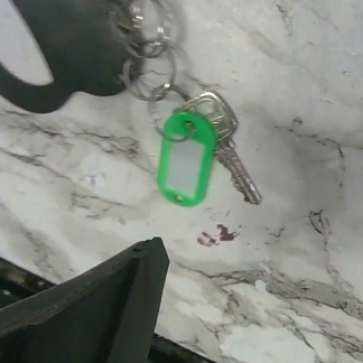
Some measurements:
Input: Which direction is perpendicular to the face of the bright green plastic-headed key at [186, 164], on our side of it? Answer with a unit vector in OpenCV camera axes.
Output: x=-0.41, y=0.51, z=-0.76
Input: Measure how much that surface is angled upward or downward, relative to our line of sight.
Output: 31 deg down
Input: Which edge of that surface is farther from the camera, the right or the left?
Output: left
